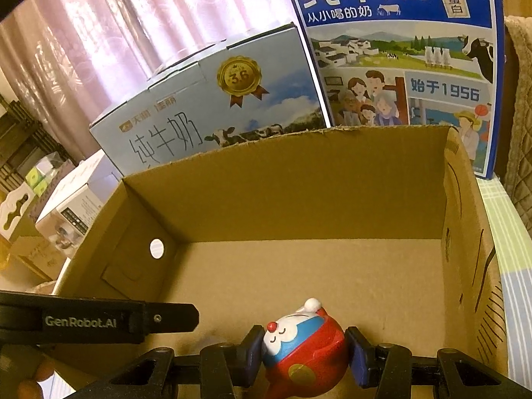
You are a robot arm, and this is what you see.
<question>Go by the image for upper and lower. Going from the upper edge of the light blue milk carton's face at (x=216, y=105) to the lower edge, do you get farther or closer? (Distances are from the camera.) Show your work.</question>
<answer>Normal (right, down, forward): (0.00, 0.65, -0.76)
Result: Farther.</answer>
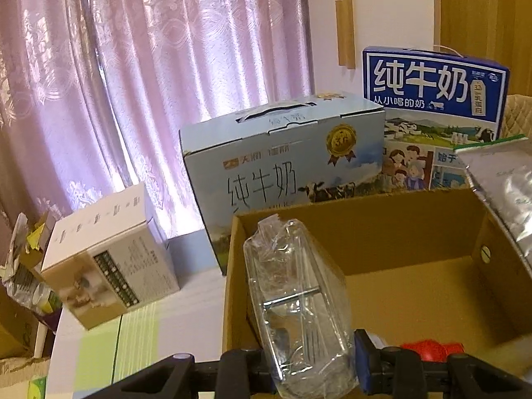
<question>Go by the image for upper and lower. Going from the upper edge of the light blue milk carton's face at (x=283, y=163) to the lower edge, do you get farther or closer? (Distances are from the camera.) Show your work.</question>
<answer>Normal (right, down, forward): (0.30, 0.46, -0.83)
Result: Farther.</answer>
